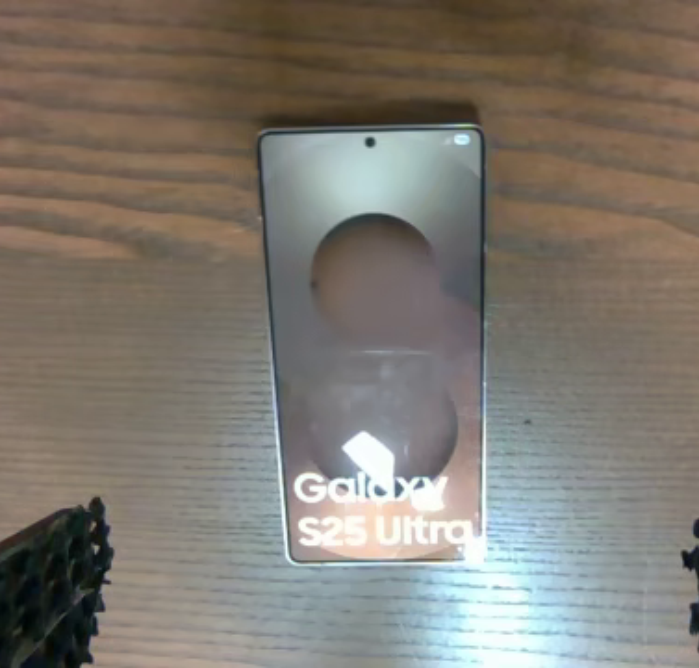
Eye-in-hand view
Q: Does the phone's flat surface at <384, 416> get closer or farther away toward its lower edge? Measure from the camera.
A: Farther away
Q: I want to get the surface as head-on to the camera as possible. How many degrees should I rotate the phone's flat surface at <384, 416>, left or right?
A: Turn it 3° right
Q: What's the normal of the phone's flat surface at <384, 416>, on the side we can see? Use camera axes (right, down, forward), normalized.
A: [-0.10, 0.22, -0.97]
